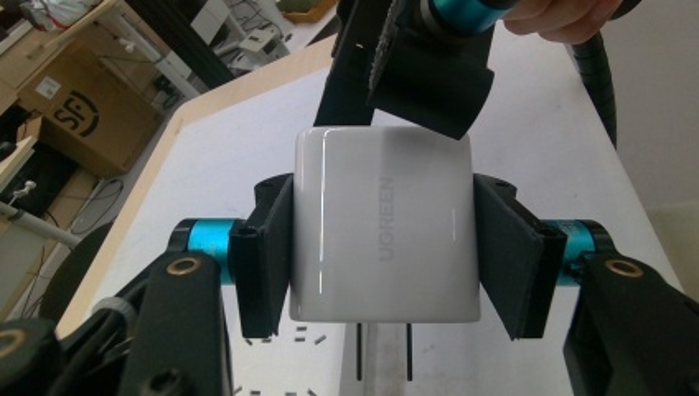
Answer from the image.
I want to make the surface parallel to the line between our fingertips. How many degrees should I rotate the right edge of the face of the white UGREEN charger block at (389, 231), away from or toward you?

Turn it 1° away from me

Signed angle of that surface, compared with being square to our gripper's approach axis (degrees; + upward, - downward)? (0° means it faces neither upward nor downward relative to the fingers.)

26

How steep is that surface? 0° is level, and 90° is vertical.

39°

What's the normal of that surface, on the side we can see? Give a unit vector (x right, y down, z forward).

(-0.02, -0.14, -0.99)

